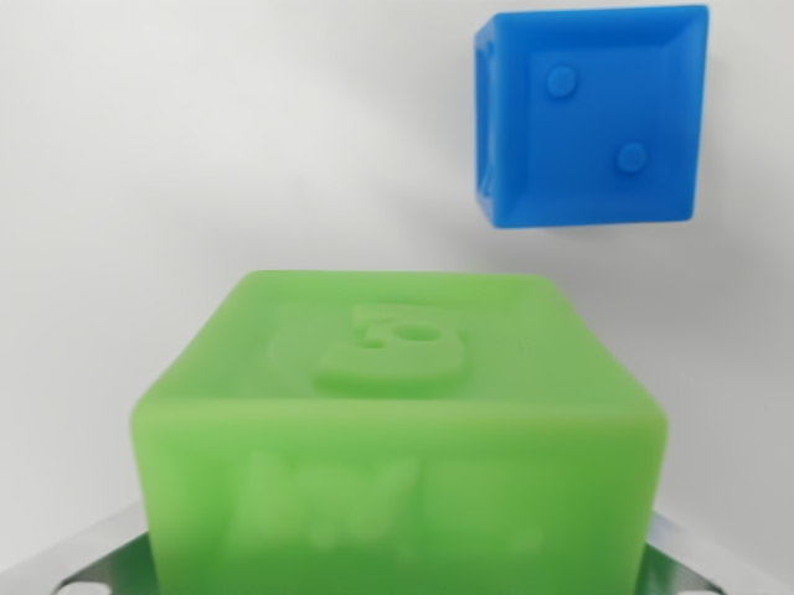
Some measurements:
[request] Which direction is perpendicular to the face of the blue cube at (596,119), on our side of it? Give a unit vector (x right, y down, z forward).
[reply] x=-0.02, y=0.24, z=-0.97
